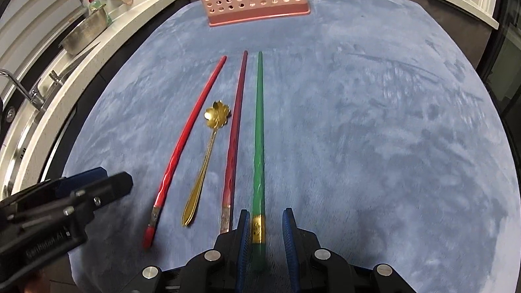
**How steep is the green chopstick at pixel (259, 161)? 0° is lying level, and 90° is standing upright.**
1°

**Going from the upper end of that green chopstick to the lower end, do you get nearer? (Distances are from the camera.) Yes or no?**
yes

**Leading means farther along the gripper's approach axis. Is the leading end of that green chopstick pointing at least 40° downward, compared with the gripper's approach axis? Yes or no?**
no

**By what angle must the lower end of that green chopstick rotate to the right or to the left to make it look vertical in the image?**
turn it right by 1°

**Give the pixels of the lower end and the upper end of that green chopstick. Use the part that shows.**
(258, 270) and (260, 51)

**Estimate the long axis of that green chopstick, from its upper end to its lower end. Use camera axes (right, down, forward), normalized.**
[-0.01, 0.85, -0.53]

